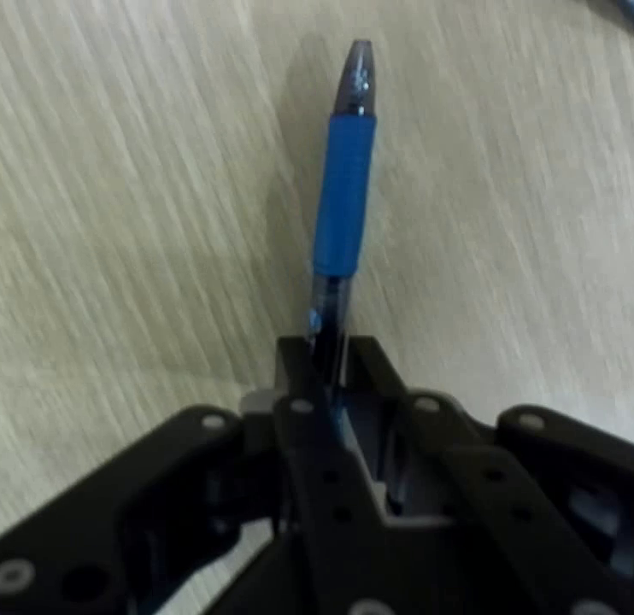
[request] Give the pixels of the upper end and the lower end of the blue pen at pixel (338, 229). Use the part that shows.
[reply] (360, 40) and (319, 404)
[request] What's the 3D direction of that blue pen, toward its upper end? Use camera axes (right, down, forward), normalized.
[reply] (0.10, -0.94, -0.33)
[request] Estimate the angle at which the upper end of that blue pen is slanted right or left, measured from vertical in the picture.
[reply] right by 6 degrees
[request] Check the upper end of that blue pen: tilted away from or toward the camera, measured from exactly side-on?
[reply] toward the camera
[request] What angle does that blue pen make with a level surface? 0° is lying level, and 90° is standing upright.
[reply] 0 degrees
